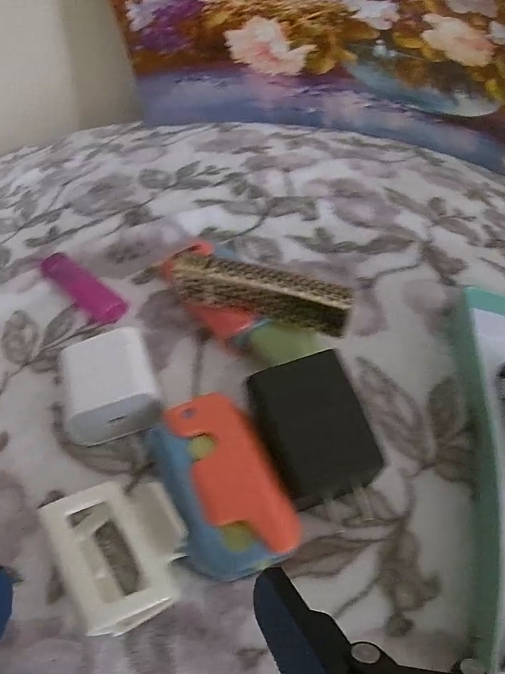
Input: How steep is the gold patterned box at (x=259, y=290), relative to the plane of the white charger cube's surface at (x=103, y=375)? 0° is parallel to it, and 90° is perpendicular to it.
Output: 5 degrees
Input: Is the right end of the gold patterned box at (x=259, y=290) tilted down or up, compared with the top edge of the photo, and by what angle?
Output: down by 13 degrees
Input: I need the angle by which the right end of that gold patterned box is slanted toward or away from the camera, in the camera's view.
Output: toward the camera by 7 degrees
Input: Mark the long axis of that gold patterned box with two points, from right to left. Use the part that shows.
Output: (x=350, y=315) and (x=167, y=273)
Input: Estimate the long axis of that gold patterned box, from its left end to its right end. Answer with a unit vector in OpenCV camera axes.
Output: [0.97, 0.23, -0.11]
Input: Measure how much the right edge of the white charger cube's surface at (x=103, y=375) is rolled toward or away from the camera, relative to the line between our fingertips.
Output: toward the camera by 16 degrees
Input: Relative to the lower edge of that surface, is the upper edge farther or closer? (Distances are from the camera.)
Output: farther
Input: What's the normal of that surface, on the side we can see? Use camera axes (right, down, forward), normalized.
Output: [-0.02, -0.67, -0.74]
